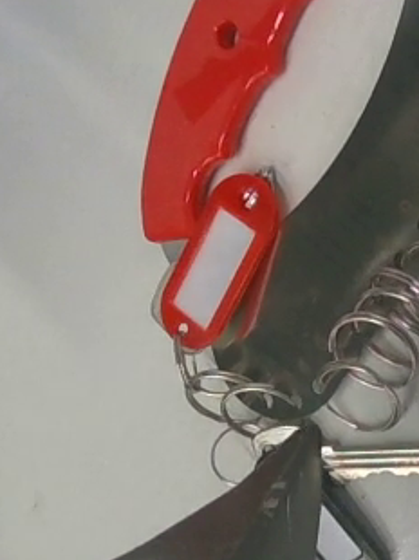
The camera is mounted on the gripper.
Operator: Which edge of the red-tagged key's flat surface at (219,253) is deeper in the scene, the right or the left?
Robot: Left
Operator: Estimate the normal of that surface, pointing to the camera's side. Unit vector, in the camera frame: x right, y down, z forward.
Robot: x=-0.64, y=0.02, z=-0.77
